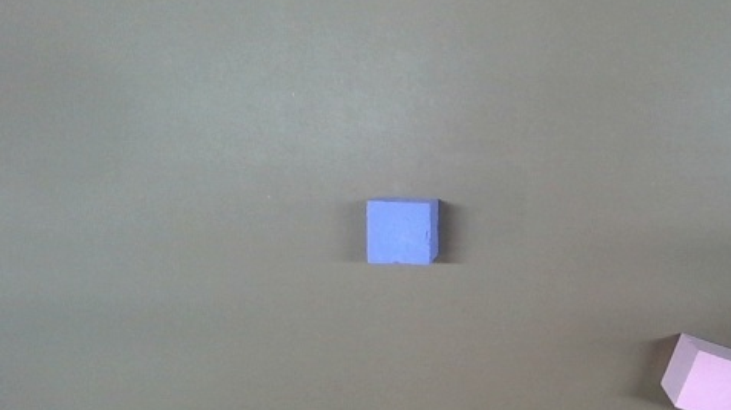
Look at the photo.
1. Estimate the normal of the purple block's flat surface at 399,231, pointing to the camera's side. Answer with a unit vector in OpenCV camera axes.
[-0.25, 0.07, -0.96]
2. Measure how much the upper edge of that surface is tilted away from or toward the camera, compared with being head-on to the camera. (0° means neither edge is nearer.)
Toward the camera by 7 degrees
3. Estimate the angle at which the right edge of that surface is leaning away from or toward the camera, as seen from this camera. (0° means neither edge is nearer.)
Toward the camera by 12 degrees
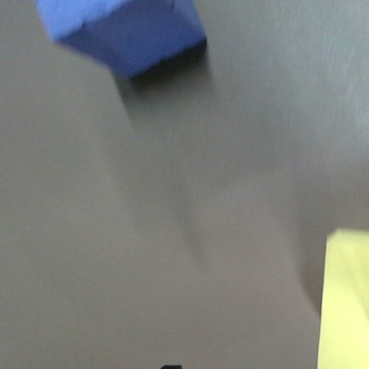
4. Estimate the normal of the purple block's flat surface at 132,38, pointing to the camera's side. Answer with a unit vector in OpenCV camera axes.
[0.34, 0.92, -0.21]
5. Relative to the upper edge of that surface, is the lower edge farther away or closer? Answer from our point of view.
Farther away
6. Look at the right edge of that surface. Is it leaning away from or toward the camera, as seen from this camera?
Away from the camera
